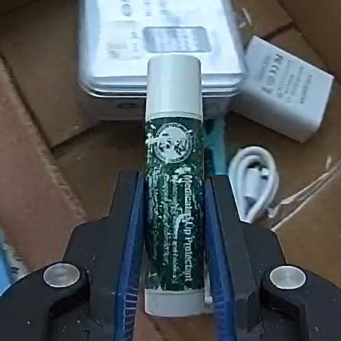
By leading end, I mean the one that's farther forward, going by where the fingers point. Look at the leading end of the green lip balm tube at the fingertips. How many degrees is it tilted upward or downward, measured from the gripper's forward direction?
51 degrees up.

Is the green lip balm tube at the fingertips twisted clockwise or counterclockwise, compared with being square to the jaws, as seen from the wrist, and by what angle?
0 degrees.

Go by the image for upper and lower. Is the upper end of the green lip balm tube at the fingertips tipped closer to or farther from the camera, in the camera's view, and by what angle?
9 degrees farther.

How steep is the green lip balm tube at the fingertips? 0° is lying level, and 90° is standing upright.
6 degrees.

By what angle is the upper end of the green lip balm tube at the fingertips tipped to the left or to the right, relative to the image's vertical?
0 degrees.

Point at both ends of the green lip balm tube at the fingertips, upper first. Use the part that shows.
(176, 53) and (175, 317)

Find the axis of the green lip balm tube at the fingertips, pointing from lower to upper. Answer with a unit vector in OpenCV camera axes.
[0.01, -0.98, 0.18]

